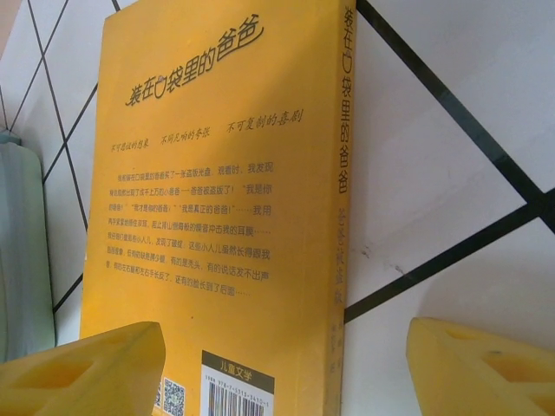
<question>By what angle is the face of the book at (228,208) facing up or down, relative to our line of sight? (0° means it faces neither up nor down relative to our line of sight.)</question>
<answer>5 deg up</answer>
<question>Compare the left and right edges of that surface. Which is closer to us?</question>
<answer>Right</answer>
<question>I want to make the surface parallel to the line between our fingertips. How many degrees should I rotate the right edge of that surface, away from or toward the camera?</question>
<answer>Turn it 35 deg away from the camera</answer>
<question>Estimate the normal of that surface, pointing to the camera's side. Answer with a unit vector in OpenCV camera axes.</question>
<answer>(-0.59, -0.07, -0.80)</answer>
